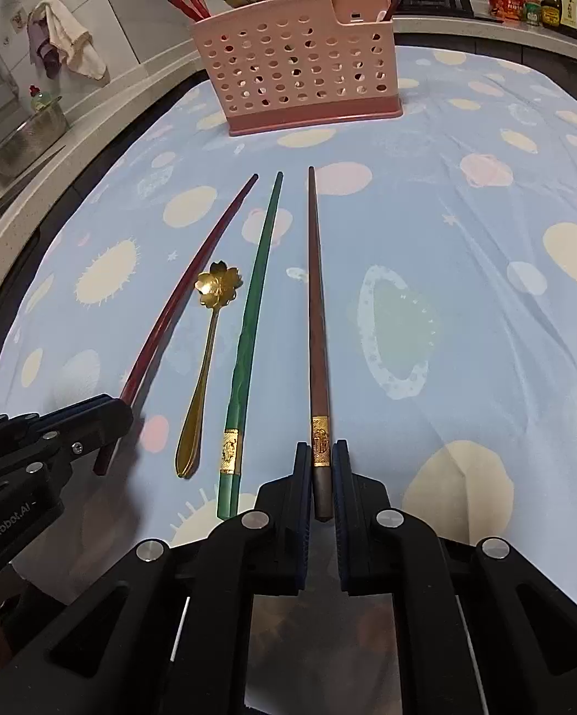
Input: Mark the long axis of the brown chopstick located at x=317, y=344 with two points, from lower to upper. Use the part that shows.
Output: x=324, y=522 and x=311, y=166
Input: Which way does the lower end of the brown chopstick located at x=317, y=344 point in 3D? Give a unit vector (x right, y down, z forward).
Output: [-0.01, 0.85, -0.53]
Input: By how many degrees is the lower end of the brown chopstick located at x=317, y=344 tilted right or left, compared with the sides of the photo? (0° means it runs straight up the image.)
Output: 2° right
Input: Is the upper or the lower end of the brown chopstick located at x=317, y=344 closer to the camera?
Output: Lower
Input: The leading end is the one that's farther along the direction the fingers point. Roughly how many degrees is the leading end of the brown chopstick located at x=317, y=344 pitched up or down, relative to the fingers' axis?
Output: 45° up
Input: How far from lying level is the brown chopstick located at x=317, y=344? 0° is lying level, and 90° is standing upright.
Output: 4°
